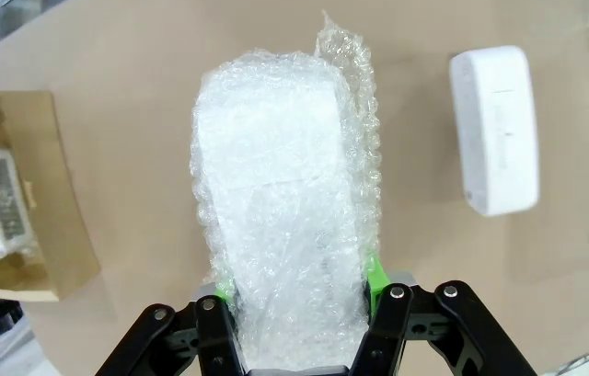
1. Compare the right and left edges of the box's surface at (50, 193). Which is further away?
The right edge.
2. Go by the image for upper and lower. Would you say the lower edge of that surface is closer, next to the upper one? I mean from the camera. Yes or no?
Yes.
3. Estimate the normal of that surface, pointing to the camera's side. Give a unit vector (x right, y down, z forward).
[0.97, -0.18, -0.16]
